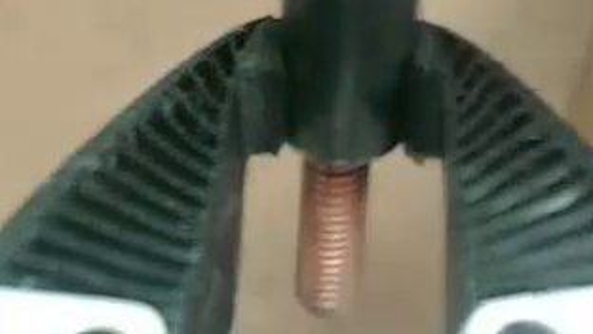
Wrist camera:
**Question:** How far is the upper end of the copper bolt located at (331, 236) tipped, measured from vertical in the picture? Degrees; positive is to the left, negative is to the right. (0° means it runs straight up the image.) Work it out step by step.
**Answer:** Ends: upper (337, 162); lower (325, 315)
Result: -4

